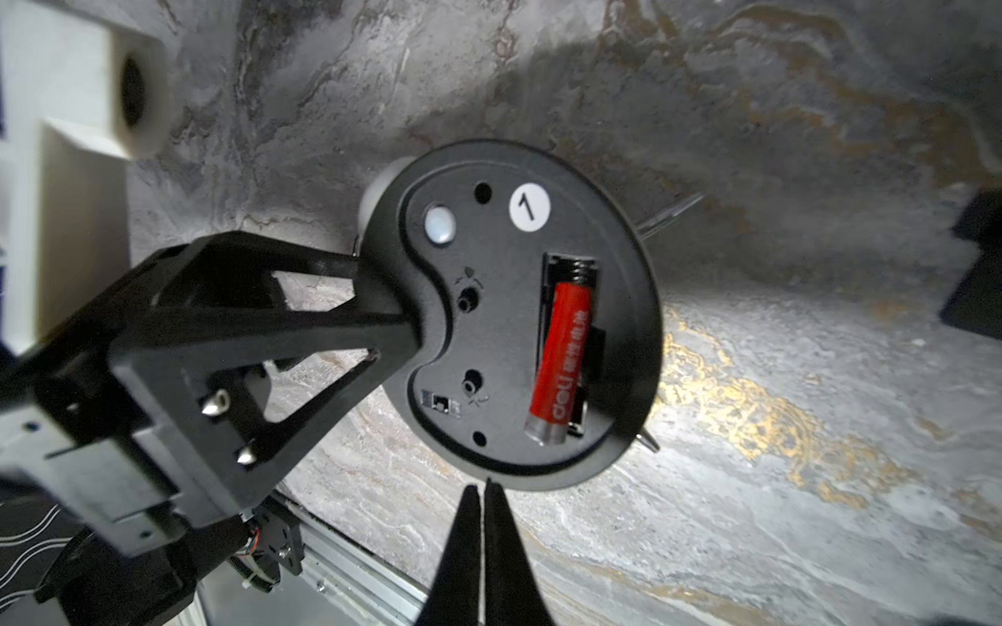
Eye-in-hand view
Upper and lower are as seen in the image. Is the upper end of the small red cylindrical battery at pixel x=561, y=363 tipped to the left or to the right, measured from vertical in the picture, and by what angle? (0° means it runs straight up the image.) right by 12 degrees
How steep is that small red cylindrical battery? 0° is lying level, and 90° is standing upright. 24 degrees
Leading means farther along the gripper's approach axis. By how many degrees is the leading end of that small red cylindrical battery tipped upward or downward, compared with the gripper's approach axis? up by 60 degrees
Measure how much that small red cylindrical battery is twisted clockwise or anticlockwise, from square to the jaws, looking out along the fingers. clockwise by 15 degrees
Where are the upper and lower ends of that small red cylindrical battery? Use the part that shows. x=577, y=283 and x=544, y=445
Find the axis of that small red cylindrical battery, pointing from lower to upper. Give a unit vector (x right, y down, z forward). x=0.23, y=-0.97, z=0.05
